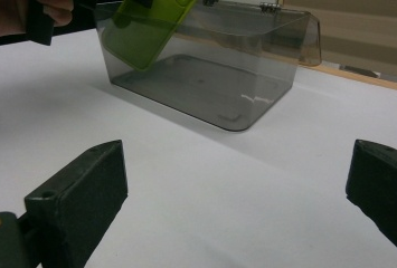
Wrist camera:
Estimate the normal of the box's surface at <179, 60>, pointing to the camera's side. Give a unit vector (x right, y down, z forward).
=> (-0.60, 0.49, -0.63)
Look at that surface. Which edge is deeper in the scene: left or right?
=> The left edge
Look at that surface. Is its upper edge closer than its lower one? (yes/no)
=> Yes
